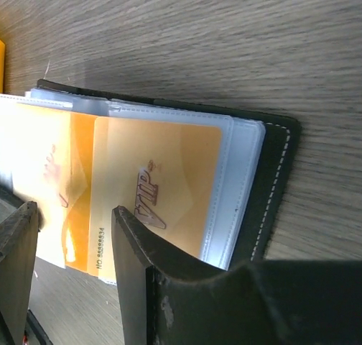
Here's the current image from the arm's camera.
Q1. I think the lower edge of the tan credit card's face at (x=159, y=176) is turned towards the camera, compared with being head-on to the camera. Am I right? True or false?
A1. False.

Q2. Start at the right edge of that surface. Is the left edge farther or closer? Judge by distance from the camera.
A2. Farther.

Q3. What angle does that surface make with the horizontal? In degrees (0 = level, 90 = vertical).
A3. 34°.

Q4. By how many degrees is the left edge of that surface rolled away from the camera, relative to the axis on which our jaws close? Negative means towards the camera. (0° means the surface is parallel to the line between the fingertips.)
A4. 25

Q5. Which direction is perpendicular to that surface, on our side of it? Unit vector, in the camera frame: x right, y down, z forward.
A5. [-0.13, 0.29, -0.95]

